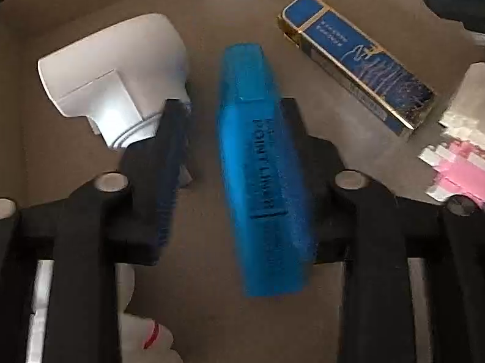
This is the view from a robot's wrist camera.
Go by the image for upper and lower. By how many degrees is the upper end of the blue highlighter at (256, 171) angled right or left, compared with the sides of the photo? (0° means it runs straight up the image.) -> Left by 7 degrees.
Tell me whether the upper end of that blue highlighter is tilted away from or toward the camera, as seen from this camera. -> Away.
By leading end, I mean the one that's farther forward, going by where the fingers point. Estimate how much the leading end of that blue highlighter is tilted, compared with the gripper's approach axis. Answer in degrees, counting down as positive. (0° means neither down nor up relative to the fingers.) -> -36
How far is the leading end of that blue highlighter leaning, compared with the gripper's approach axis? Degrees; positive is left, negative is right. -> 6
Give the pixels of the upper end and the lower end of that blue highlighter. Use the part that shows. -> (239, 44) and (271, 296)
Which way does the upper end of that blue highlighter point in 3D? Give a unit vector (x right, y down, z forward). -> [-0.11, -0.97, 0.23]
